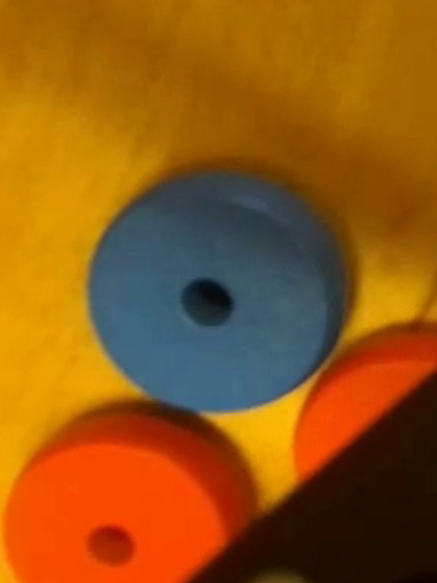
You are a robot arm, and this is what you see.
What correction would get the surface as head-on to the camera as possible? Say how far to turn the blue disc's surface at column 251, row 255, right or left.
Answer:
turn it 21° right
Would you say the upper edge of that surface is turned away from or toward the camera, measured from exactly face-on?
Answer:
toward
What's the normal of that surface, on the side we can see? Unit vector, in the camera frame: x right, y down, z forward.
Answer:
(-0.36, 0.37, -0.86)
